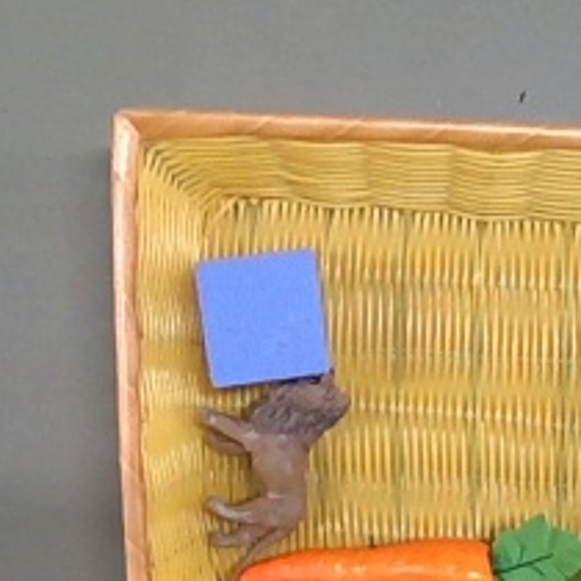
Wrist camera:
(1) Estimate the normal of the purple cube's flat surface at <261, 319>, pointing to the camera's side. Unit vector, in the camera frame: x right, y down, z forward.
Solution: x=0.05, y=-0.05, z=-1.00
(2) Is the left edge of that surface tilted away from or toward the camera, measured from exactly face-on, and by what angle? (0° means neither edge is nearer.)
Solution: Toward by 1 degree
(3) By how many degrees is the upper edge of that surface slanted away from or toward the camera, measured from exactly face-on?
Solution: Away by 2 degrees
